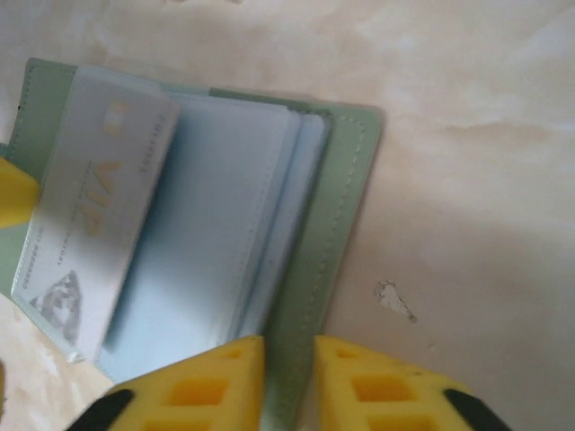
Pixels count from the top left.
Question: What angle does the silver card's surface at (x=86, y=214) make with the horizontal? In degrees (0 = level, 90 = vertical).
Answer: 3 degrees

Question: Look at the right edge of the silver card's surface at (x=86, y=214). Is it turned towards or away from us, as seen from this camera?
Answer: towards

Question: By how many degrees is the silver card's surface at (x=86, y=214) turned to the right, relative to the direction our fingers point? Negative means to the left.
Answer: -29

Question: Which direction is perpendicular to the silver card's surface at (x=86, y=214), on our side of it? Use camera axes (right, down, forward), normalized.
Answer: x=-0.44, y=-0.02, z=-0.90

